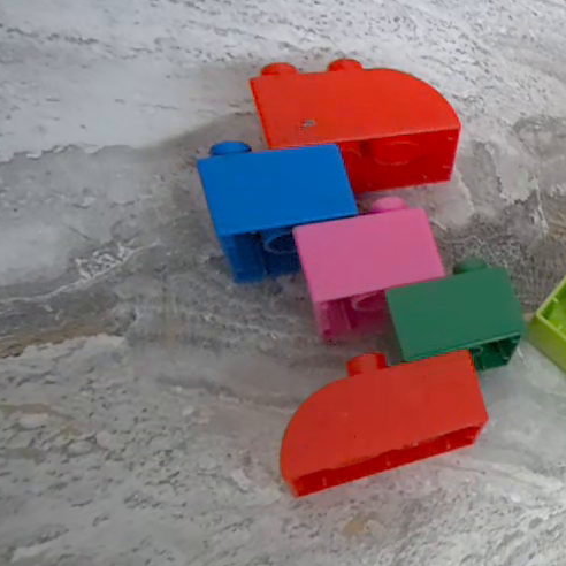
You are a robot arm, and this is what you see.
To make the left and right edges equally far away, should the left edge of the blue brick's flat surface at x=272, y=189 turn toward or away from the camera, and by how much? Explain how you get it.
Normal (right, down, forward): (-0.09, -0.36, -0.93)
Result: Turn it 6 deg toward the camera.
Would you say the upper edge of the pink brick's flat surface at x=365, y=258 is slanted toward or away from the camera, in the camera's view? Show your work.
Normal (right, down, forward): (-0.06, -0.34, -0.94)
Result: Away.
